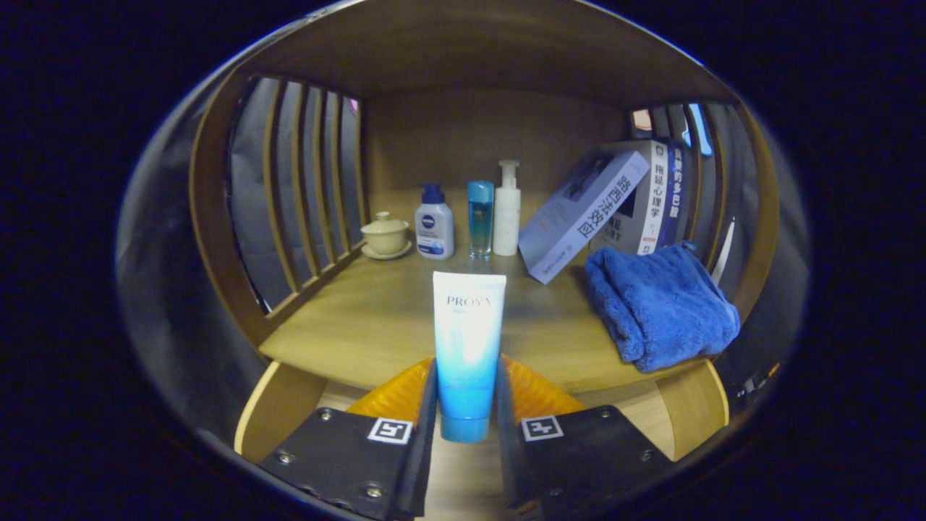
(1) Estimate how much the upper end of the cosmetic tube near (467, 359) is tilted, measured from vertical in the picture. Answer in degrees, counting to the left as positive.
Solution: -4
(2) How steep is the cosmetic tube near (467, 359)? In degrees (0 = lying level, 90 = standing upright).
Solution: 54 degrees
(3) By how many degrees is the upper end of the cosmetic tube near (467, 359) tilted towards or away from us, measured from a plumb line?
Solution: Away from us by 35 degrees
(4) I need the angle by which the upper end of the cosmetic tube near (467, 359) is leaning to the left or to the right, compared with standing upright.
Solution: To the right by 4 degrees
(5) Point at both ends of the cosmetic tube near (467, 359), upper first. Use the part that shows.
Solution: (472, 273) and (461, 443)
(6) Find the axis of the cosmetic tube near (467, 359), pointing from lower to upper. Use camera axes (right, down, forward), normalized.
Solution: (0.06, -0.98, 0.18)
